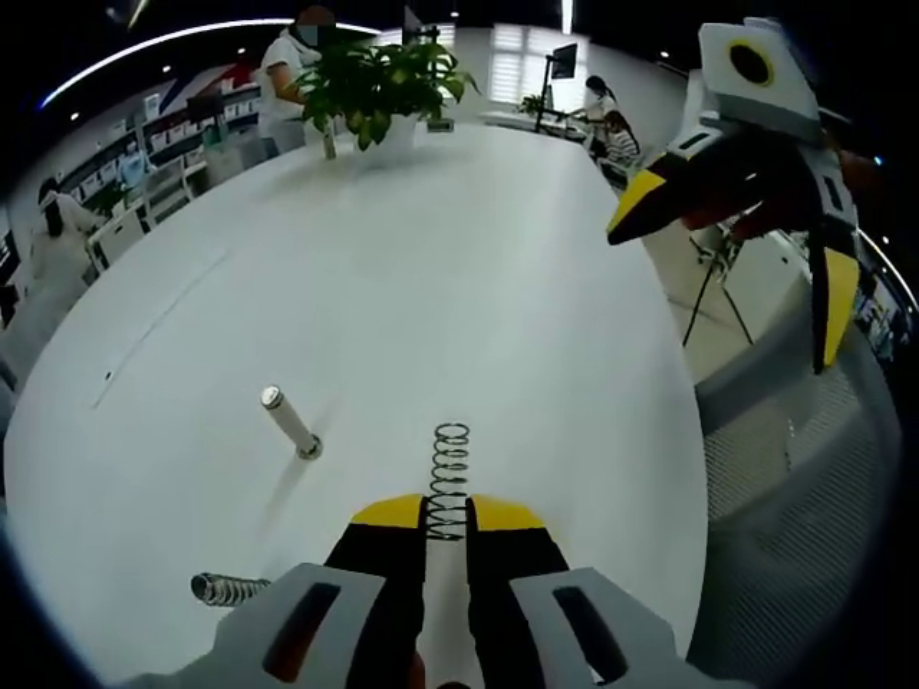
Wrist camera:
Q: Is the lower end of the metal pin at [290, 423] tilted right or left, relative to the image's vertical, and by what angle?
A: 38 deg right
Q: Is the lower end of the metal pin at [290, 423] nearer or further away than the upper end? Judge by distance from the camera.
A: further away
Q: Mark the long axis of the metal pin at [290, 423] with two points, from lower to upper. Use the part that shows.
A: [317, 457] and [265, 388]
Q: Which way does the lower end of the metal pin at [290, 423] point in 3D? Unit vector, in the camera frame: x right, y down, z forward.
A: x=-0.06, y=0.68, z=0.73
